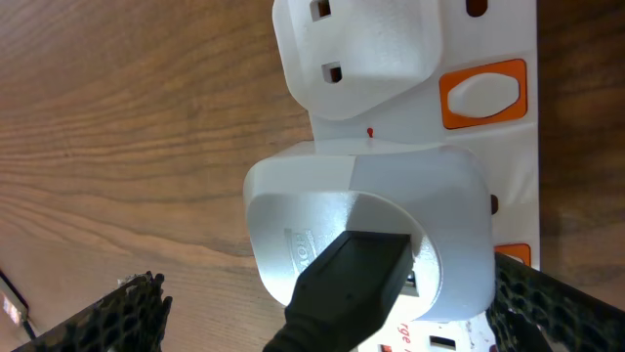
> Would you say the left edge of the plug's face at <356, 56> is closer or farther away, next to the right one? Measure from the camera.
farther away
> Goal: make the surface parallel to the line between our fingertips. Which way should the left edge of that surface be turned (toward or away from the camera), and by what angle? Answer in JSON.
{"turn": "toward", "degrees": 28}
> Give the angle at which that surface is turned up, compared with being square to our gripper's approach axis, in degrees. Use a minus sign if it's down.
0
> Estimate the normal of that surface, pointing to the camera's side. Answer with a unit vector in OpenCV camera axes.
[-0.47, 0.37, -0.80]
